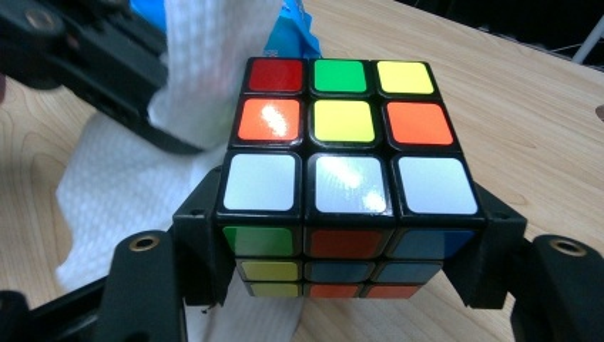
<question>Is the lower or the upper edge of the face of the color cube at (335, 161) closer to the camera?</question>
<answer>the lower edge</answer>
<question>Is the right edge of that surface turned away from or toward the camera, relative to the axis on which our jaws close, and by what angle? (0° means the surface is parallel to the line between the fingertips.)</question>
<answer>0°</answer>
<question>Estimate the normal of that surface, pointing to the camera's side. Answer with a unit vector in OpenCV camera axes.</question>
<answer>(0.01, -0.54, -0.84)</answer>
